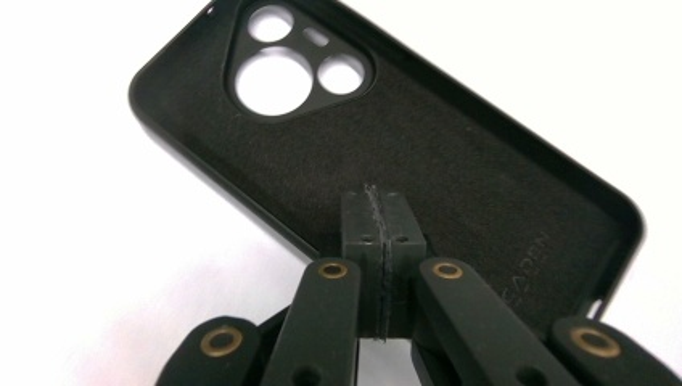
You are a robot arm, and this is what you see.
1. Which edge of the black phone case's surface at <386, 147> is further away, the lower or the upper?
upper
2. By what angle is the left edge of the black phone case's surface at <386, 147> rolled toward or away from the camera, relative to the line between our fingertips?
2 degrees toward
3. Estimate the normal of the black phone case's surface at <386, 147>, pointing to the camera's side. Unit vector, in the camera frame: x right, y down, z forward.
x=0.05, y=-0.27, z=-0.96
